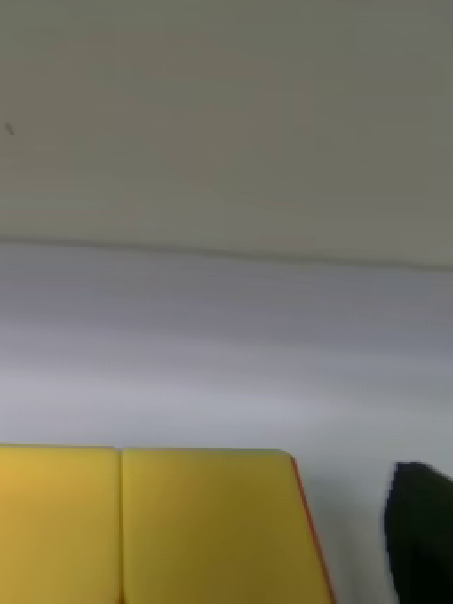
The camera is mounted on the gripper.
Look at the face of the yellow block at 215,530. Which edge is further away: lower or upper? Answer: upper
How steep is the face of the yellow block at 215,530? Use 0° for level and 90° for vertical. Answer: 2 deg
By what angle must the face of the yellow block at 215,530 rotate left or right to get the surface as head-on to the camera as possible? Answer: turn it 12 deg left
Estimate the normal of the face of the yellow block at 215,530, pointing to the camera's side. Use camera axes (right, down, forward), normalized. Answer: x=0.18, y=-0.77, z=-0.61
